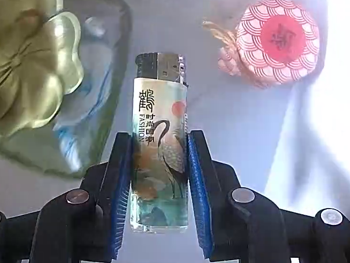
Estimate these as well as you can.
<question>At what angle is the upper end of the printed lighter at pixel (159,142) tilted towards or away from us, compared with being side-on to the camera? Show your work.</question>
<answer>Ends: upper (161,52); lower (156,231)
Axis, lower to upper (right, down, forward): (0.02, -1.00, 0.04)
Result: 0°</answer>
